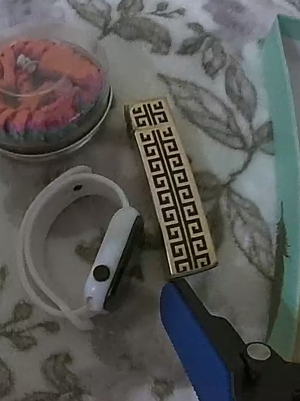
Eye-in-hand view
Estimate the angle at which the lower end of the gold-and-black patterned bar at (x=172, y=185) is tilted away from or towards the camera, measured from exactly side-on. 18 degrees towards the camera
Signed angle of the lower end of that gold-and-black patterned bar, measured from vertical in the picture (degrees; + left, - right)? -18
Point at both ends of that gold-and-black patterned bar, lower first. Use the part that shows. (x=197, y=272) and (x=142, y=99)
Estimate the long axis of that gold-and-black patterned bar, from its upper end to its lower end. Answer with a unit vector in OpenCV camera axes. (0.27, 0.93, -0.26)
